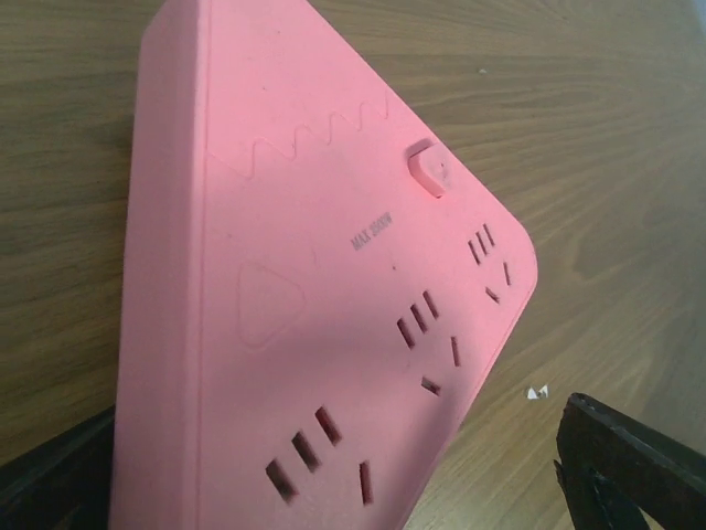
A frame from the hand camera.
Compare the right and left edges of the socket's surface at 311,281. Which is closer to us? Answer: The left edge
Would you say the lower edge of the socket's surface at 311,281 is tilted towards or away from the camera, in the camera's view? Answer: Towards
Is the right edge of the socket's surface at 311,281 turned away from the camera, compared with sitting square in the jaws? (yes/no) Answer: Yes
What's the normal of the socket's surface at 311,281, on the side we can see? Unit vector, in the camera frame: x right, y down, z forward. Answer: (0.69, -0.19, -0.70)
